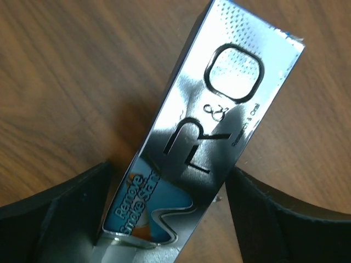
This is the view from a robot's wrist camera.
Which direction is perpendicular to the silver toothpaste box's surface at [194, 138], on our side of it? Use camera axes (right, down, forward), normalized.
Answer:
x=-0.01, y=0.22, z=-0.97
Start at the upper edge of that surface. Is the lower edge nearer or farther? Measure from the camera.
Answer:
farther
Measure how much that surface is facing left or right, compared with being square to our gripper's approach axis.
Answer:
left by 1°
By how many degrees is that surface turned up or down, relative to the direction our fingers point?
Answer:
up by 35°
